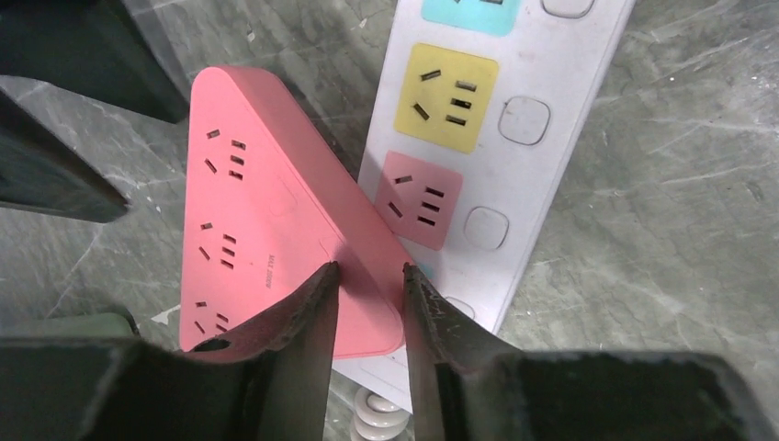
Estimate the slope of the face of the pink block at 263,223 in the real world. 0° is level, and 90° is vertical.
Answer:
1 degree.
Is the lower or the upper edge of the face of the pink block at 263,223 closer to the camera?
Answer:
Upper.
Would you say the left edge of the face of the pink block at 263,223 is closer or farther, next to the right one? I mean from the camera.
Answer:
Farther.
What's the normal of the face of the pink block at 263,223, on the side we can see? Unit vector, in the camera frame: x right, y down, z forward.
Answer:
(-0.43, 0.23, -0.87)
